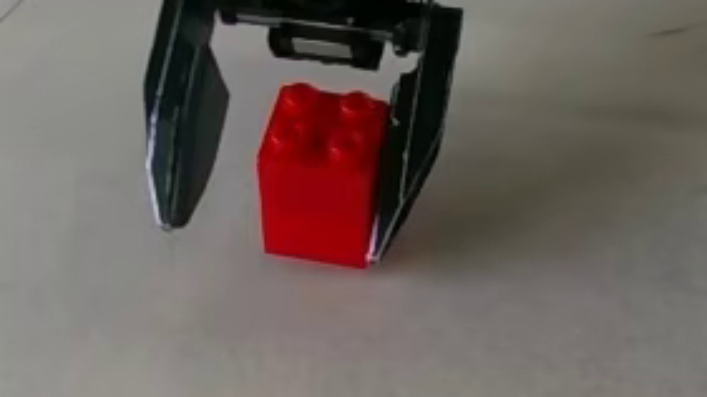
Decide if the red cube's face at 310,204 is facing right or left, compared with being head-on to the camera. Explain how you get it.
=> Normal (right, down, forward): x=-0.32, y=0.37, z=-0.87
Result: left
